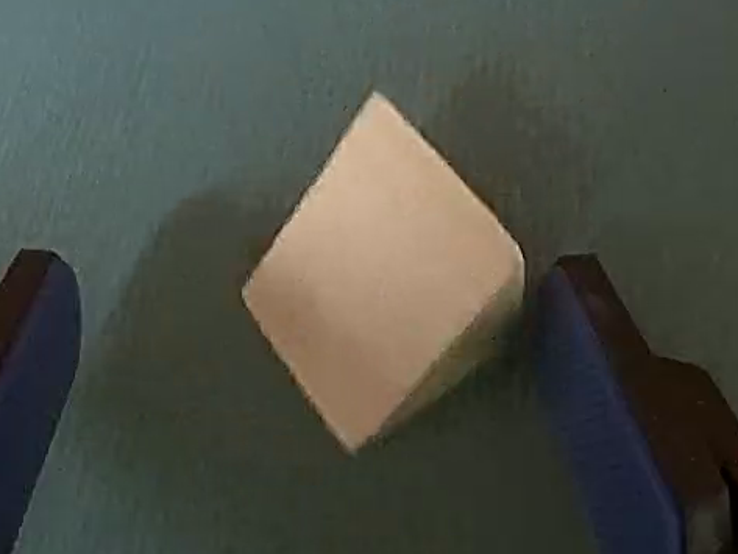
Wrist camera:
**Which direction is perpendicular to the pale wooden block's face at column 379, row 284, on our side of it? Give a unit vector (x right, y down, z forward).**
(-0.63, 0.08, -0.77)

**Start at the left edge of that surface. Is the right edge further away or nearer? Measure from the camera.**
nearer

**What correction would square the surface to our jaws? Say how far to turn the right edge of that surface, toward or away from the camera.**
turn it 43° away from the camera

